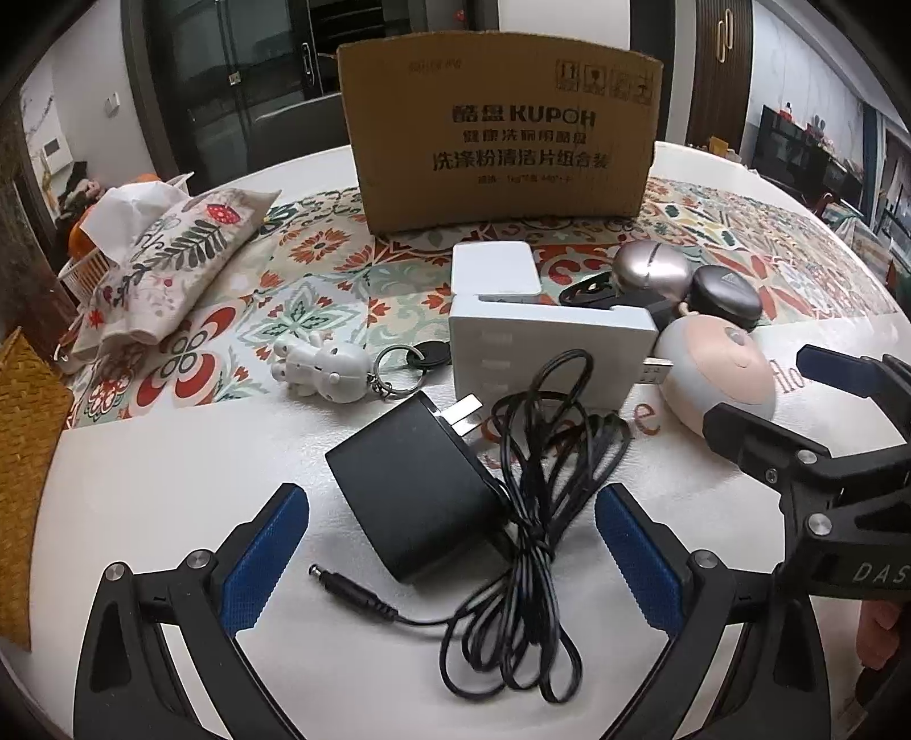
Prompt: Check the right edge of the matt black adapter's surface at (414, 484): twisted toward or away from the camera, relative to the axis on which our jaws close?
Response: Toward.

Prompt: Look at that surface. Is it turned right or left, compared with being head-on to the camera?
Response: Left.

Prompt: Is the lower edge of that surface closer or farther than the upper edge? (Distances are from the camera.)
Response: Closer.

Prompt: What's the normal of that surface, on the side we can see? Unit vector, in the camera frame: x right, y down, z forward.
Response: [-0.16, -0.57, -0.80]

